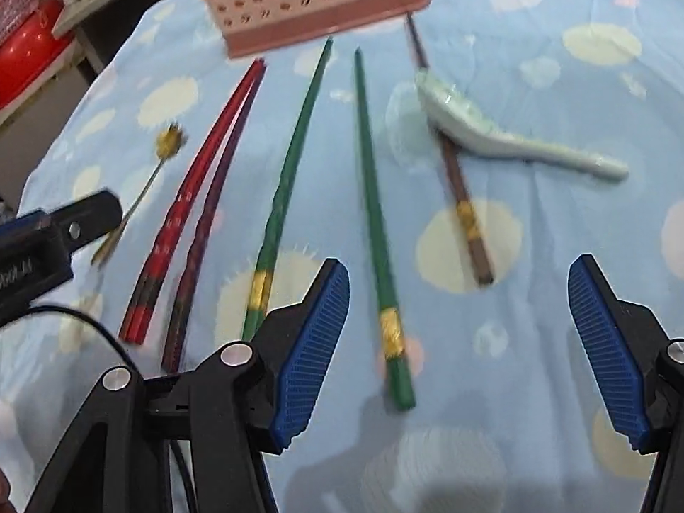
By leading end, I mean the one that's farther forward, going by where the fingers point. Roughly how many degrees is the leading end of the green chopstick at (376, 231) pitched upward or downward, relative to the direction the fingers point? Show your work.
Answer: Ends: upper (358, 49); lower (405, 410)
Axis, lower to upper (right, down, forward): (-0.05, -0.82, 0.57)
Fingers: (0.24, -0.46, 0.85)
Result: upward by 29°
